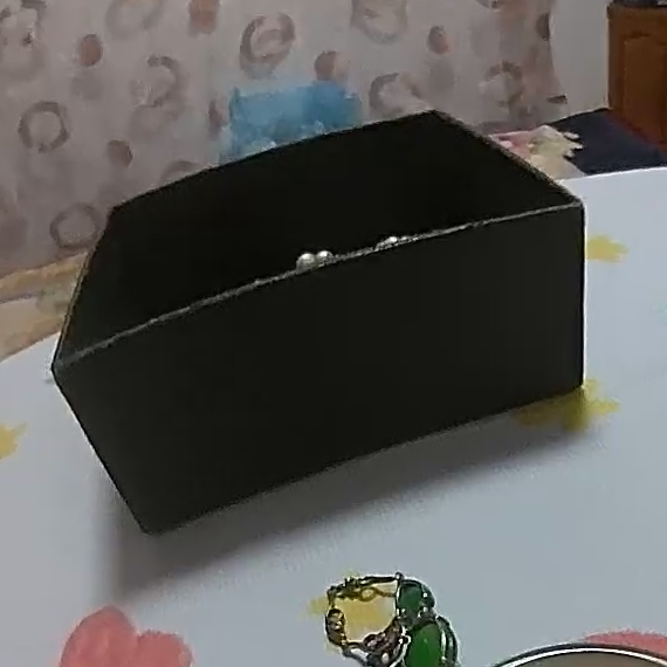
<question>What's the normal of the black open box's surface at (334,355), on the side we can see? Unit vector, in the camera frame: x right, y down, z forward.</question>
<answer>(0.19, 0.46, -0.87)</answer>
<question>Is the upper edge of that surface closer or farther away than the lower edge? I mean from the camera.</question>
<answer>Closer</answer>
